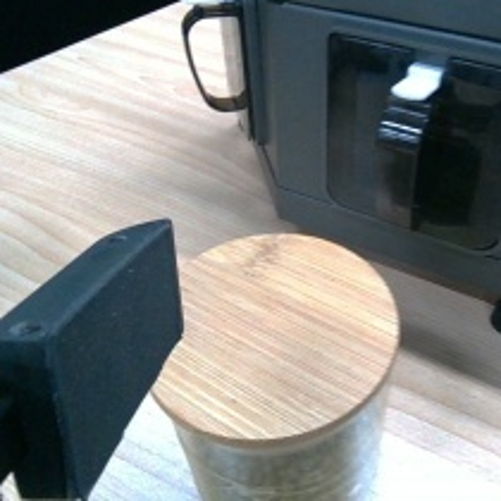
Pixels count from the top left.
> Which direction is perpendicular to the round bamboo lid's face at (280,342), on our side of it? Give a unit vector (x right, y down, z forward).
[-0.11, -0.72, -0.69]
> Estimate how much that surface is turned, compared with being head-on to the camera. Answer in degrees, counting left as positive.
6
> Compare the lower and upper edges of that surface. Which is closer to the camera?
Lower
